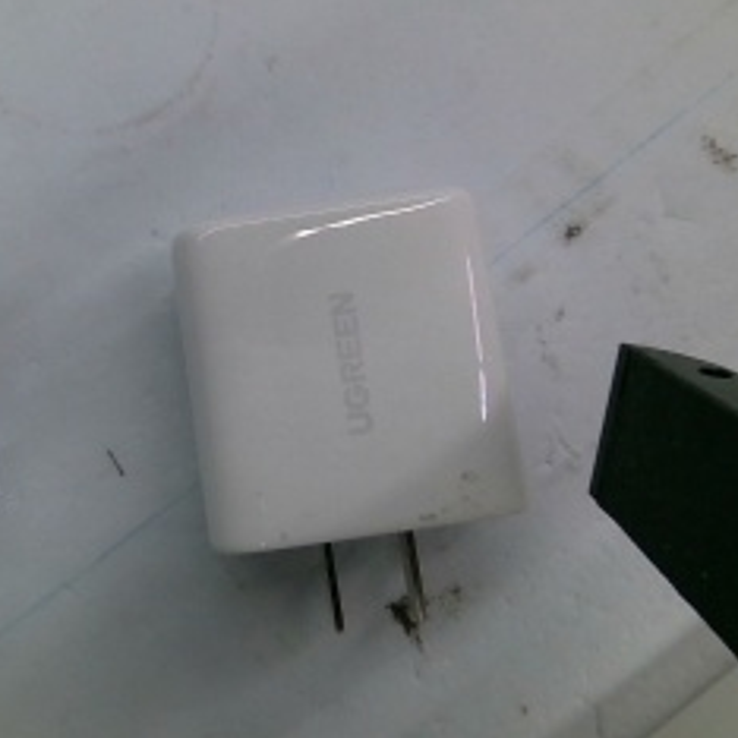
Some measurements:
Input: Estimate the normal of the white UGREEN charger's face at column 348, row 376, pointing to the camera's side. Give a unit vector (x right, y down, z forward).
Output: x=0.15, y=-0.06, z=-0.99
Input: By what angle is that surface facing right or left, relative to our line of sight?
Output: 7° right
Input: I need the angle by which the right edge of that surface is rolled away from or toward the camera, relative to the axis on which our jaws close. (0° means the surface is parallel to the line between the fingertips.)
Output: 2° toward
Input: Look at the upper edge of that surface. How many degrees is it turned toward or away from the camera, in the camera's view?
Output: 3° away
